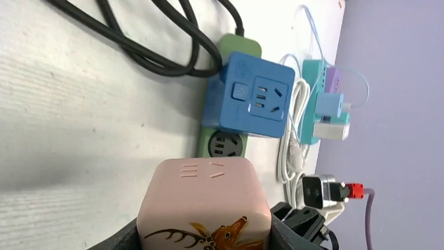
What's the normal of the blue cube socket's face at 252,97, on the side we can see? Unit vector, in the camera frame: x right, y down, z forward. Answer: [0.27, 0.01, -0.96]
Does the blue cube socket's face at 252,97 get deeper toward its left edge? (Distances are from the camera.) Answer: no
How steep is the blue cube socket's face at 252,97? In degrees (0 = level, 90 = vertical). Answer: 39 degrees
